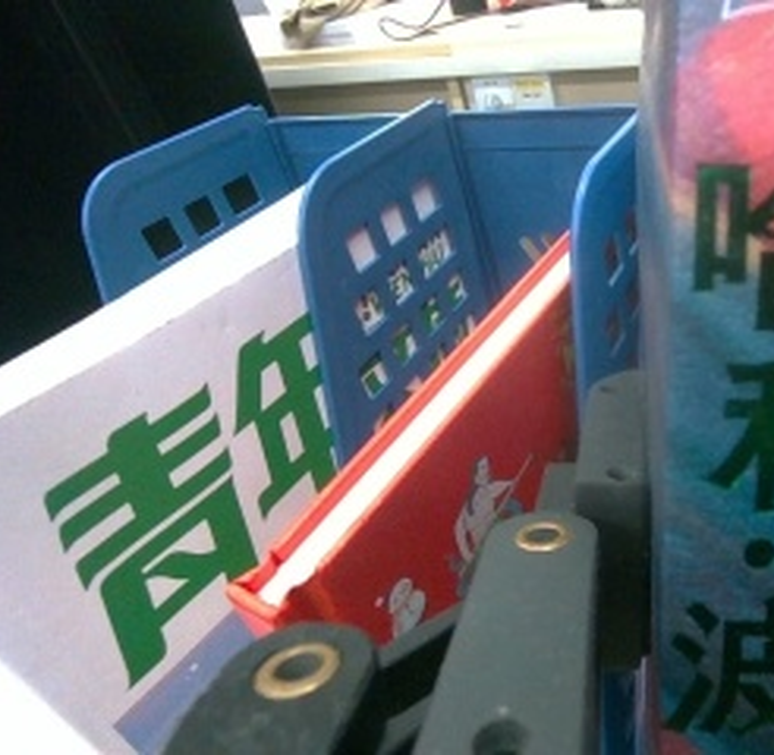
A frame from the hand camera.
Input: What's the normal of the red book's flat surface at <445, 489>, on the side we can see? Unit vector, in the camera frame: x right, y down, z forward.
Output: x=0.76, y=0.14, z=-0.64
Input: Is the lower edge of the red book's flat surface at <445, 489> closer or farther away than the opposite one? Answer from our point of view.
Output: Farther away
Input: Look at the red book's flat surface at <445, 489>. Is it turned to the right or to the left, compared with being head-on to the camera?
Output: To the right
